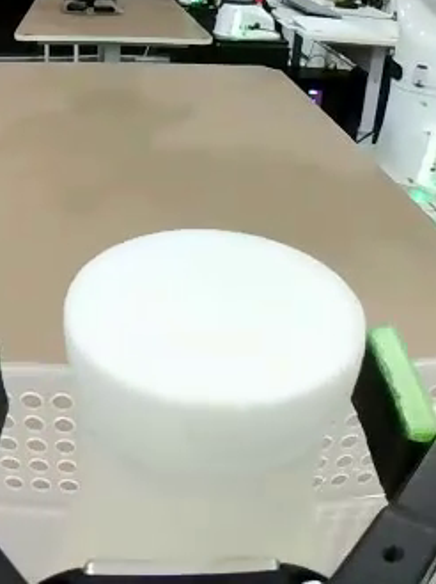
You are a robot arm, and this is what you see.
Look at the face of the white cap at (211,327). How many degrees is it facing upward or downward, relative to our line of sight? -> Upward by 53 degrees.
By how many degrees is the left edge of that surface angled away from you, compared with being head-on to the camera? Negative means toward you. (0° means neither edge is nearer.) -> -1
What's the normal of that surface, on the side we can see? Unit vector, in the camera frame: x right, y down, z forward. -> (0.01, -0.83, -0.56)
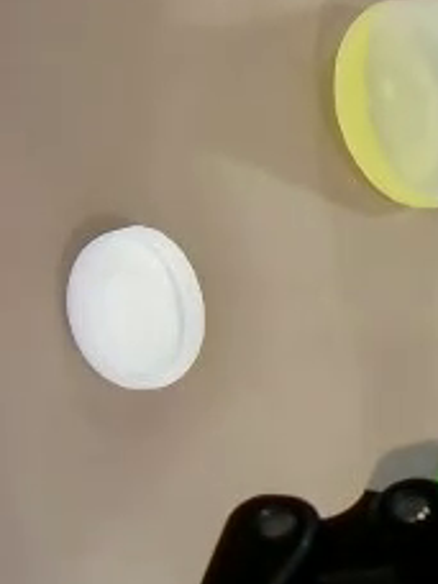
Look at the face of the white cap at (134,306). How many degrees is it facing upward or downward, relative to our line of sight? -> Upward by 10 degrees.
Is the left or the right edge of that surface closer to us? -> The left edge.
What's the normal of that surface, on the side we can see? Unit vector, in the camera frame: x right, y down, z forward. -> (0.68, -0.15, -0.72)
